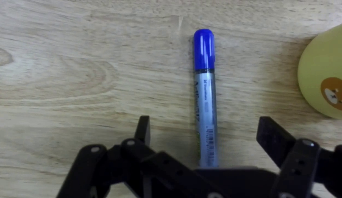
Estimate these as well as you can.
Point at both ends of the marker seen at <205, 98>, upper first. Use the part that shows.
<202, 29> and <208, 167>
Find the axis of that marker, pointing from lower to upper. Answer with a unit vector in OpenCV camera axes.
(-0.04, -1.00, 0.01)
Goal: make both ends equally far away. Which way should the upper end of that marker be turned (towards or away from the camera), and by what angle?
0 deg.
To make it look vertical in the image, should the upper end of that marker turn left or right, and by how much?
Turn it right by 2 deg.
